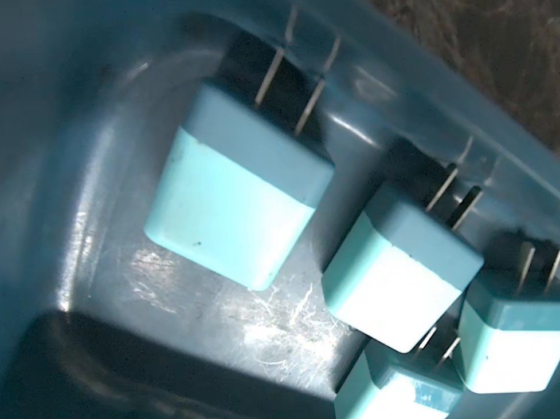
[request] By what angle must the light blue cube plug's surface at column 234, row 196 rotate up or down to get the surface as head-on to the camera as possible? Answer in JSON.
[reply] {"turn": "up", "degrees": 17}
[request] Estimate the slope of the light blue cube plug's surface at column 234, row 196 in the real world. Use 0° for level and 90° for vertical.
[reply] 2°
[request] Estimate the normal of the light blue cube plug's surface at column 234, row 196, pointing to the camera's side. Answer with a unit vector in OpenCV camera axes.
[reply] (-0.03, 0.31, -0.95)
